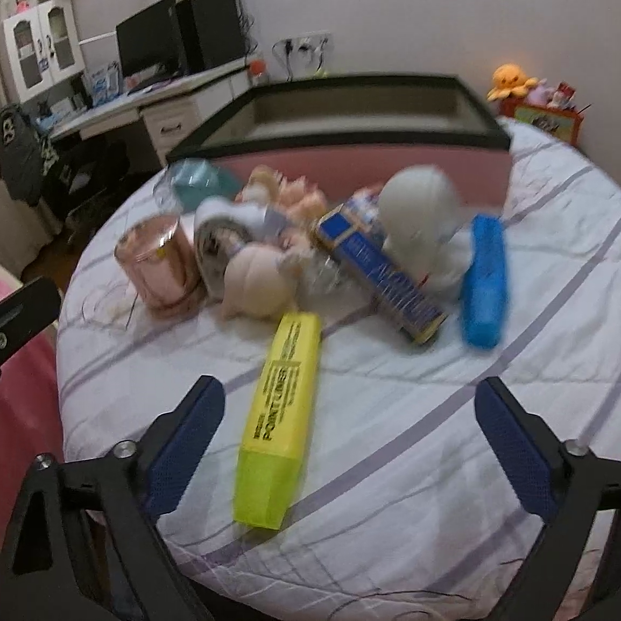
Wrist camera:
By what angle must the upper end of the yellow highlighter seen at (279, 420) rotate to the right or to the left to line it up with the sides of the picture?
Turn it to the left by 13 degrees
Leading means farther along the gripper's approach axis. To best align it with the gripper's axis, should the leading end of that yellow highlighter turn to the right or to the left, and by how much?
Turn it to the left by 6 degrees
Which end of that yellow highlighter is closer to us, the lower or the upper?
The lower end
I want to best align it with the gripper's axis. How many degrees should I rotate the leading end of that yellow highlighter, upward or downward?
Turn it downward by 28 degrees
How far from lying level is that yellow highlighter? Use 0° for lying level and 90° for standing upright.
5 degrees
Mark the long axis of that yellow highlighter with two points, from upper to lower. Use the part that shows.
(305, 311) and (257, 527)
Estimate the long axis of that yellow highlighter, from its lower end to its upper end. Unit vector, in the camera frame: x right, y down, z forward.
(0.17, -0.72, 0.68)
